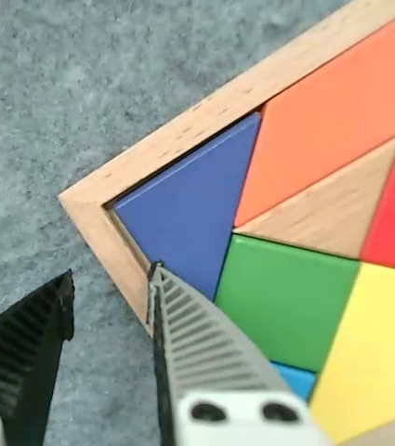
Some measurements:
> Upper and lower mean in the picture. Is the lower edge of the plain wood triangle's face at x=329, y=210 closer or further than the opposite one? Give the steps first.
Normal (right, down, forward): x=0.11, y=0.21, z=-0.97
Result: Further
